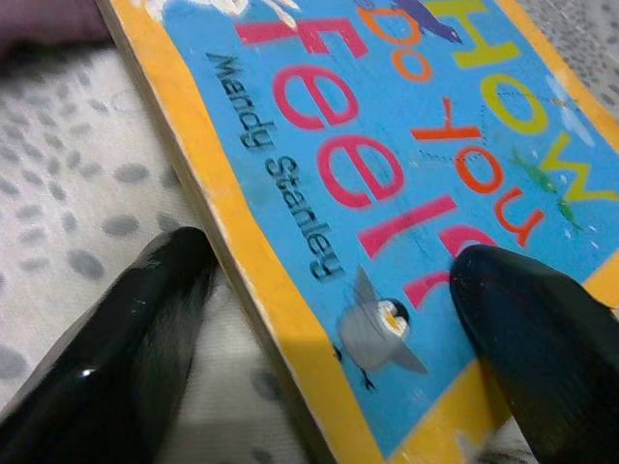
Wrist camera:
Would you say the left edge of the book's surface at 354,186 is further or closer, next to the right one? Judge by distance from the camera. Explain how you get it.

Normal (right, down, forward): x=0.30, y=-0.40, z=-0.87
Result: closer

